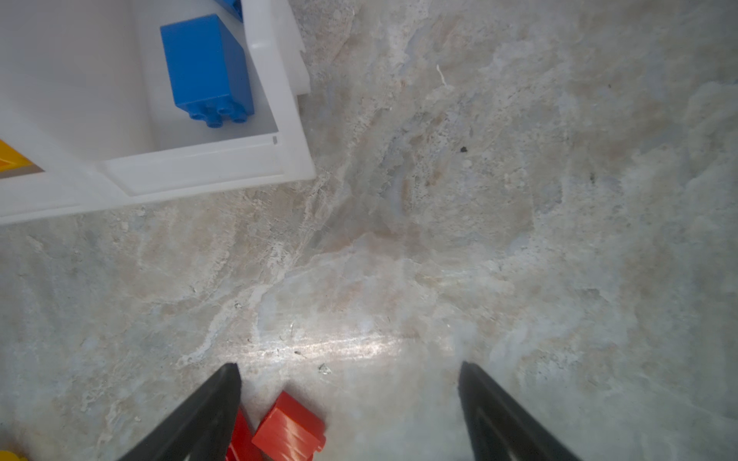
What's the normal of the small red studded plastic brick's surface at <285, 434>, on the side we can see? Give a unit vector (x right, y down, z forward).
[0.01, 0.06, -1.00]
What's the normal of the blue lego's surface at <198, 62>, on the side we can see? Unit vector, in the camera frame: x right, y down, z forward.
[0.01, 0.10, -1.00]
